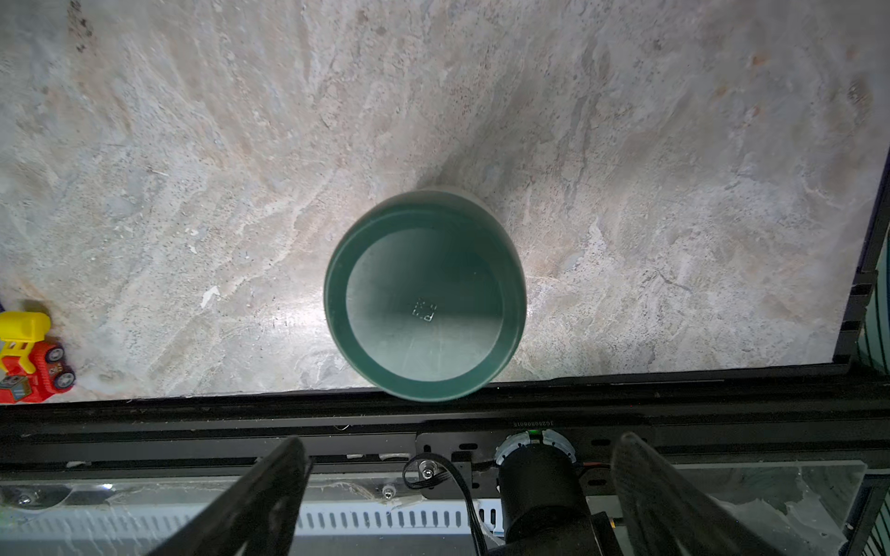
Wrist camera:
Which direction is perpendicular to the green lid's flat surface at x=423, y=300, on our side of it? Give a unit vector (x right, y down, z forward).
x=-0.04, y=0.26, z=-0.97
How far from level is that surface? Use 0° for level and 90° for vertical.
1 degree.
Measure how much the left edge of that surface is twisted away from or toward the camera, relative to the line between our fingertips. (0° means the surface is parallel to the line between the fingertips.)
0 degrees.
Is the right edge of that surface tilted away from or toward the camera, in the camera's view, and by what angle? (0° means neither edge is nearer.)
Toward the camera by 6 degrees.
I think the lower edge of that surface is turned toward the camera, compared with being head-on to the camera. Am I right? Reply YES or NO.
NO
